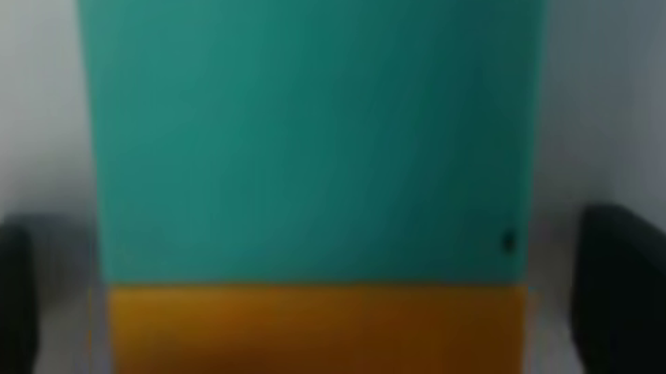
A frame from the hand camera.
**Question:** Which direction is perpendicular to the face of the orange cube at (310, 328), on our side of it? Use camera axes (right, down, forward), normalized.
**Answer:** (0.07, 0.42, -0.90)

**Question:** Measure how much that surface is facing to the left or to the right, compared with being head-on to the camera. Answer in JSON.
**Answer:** {"direction": "right", "degrees": 3}

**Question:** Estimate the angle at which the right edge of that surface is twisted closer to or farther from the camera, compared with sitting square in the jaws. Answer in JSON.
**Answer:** {"direction": "closer", "degrees": 2}

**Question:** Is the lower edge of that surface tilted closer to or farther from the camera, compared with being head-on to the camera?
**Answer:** farther

